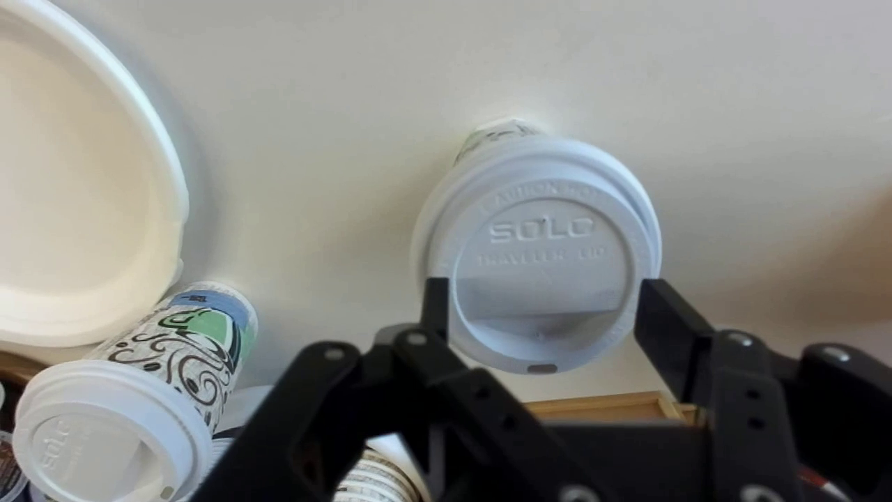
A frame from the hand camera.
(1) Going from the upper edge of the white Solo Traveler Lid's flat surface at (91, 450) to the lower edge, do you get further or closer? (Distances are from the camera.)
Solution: Further
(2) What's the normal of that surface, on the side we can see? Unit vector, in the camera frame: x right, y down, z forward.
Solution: (0.00, 0.38, -0.92)
